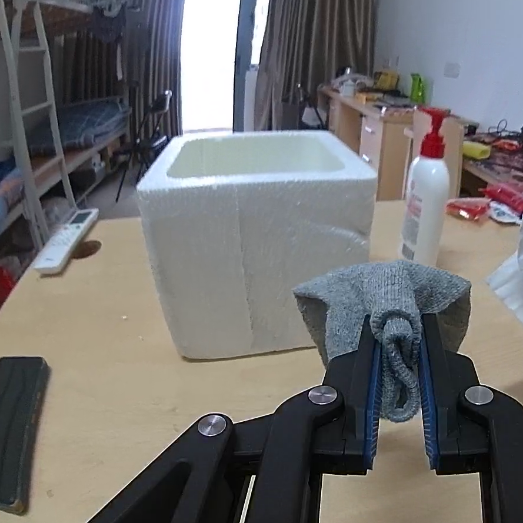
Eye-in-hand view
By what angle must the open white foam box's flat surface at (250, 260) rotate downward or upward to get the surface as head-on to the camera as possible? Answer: turn it 31 deg upward
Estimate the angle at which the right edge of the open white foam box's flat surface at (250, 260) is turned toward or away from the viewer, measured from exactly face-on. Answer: 4 deg away from the viewer
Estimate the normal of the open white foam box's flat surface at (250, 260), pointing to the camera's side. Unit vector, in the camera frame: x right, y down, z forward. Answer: (0.09, 0.52, -0.85)
